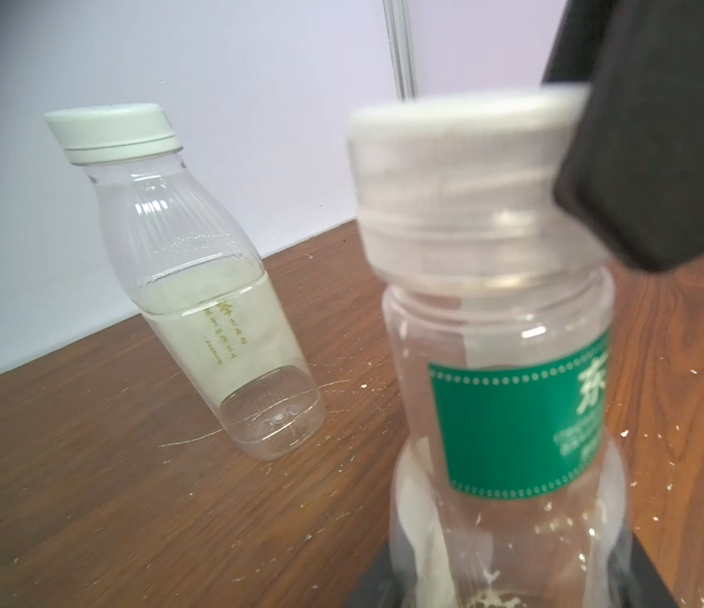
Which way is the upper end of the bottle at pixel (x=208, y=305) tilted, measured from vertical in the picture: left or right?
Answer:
left
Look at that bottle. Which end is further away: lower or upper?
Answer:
lower
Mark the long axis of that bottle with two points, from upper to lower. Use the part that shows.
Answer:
(x=97, y=106) and (x=289, y=451)
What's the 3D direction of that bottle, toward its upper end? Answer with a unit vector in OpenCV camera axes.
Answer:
(-0.26, -0.87, -0.41)
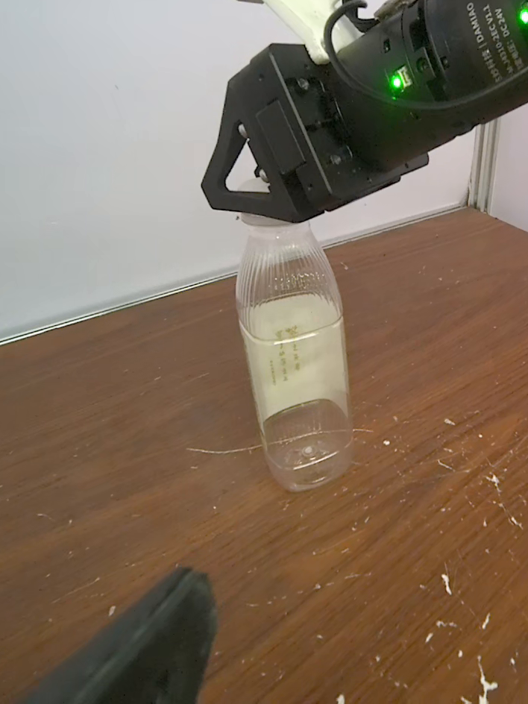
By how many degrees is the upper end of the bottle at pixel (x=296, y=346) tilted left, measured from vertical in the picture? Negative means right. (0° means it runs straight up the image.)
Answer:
8
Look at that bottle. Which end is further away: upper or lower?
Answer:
lower
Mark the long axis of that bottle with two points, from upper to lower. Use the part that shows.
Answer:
(x=277, y=209) and (x=315, y=487)
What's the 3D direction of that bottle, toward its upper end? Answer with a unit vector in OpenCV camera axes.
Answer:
(-0.16, -0.86, -0.48)
